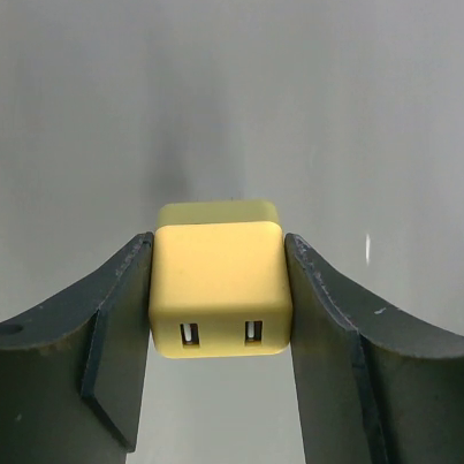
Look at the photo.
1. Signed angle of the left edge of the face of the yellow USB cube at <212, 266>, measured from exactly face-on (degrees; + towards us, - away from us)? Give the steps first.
Normal (right, down, forward): (-0.02, -0.62, -0.78)
Result: -4
